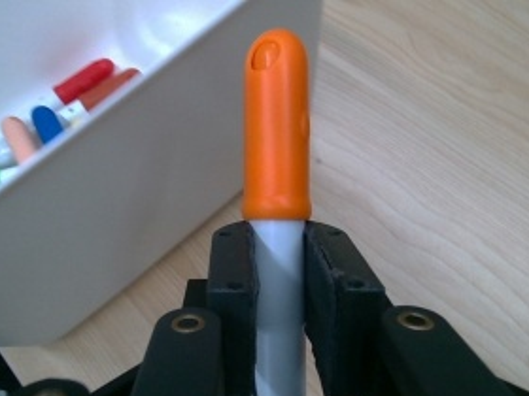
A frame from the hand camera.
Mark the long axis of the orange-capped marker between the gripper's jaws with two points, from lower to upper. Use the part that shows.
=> x=280, y=219 and x=278, y=29
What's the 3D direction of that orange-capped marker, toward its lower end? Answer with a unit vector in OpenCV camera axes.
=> (0.01, 1.00, -0.04)
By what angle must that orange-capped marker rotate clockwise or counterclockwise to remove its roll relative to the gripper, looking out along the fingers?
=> Turn it clockwise by 1°
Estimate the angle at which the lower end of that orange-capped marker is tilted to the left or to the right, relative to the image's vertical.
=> To the right by 1°
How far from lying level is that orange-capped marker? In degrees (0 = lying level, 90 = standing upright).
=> 20°
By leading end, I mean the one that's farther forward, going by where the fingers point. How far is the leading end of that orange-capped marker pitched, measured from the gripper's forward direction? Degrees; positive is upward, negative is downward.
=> 74
